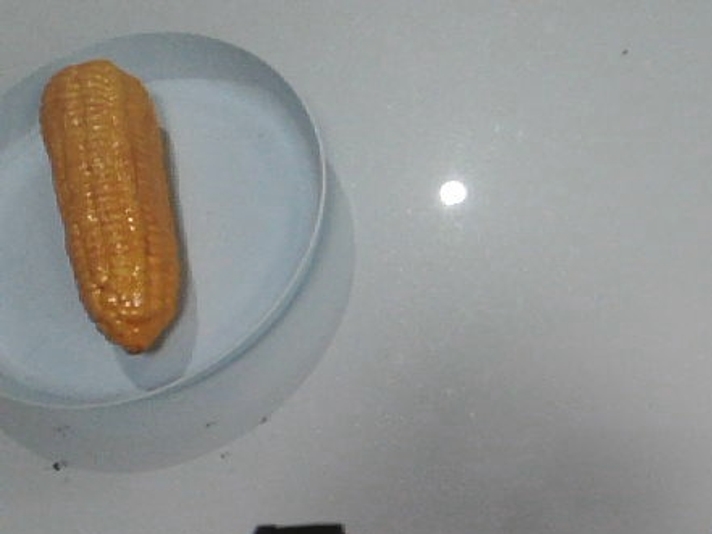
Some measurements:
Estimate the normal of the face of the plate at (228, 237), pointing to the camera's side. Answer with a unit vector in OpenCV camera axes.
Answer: (-0.23, -0.45, -0.86)
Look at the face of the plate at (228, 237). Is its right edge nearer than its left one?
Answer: Yes.
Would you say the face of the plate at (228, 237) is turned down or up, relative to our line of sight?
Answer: Up.
